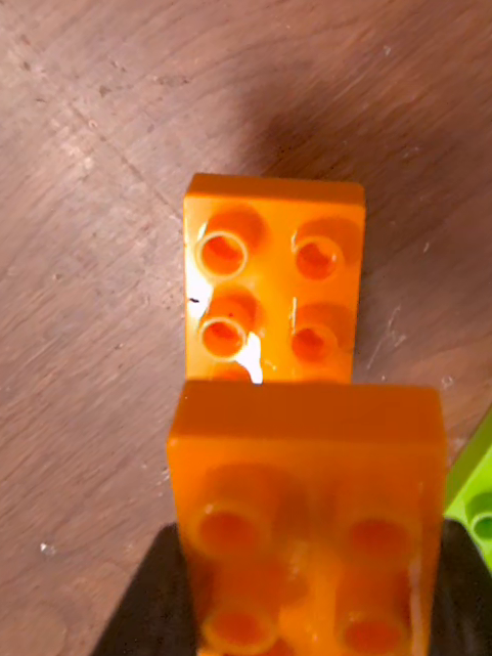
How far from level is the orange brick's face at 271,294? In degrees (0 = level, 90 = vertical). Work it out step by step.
Normal (right, down, forward): [-0.18, 0.51, -0.84]
Up: [-0.13, 0.55, -0.82]
Result: 4°.
